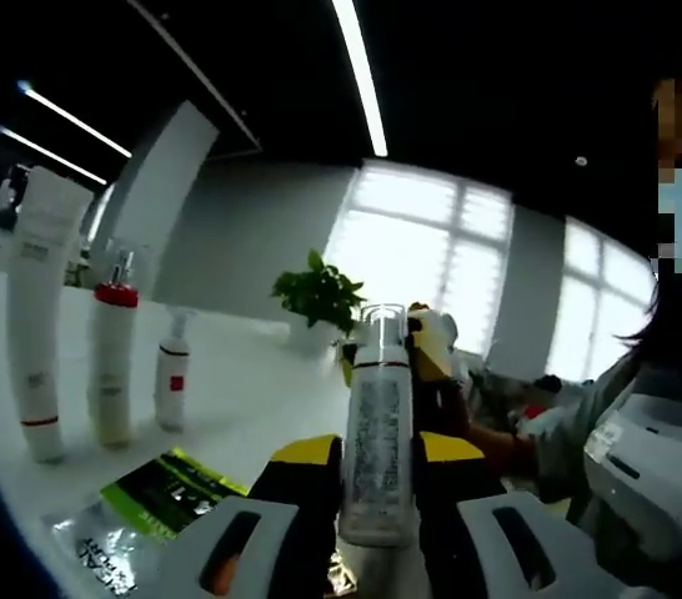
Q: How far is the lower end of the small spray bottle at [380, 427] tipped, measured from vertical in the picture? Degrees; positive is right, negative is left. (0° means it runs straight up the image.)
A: -3
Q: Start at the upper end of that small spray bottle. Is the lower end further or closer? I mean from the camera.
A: closer
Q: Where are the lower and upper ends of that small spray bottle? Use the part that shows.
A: [374, 547] and [385, 305]
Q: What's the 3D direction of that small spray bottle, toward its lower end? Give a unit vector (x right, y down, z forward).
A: [-0.14, 0.67, -0.73]
